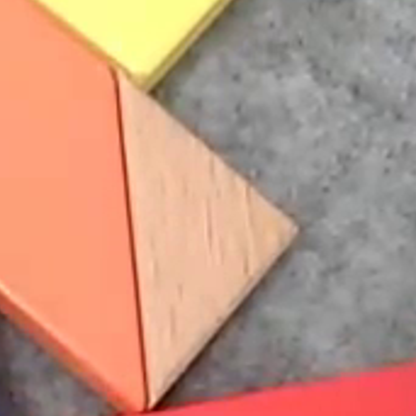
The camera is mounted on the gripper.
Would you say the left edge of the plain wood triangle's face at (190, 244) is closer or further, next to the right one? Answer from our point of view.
Closer.
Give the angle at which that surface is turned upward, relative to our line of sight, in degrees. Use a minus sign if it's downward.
20
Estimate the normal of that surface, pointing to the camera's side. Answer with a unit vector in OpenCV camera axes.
(0.27, -0.36, -0.89)
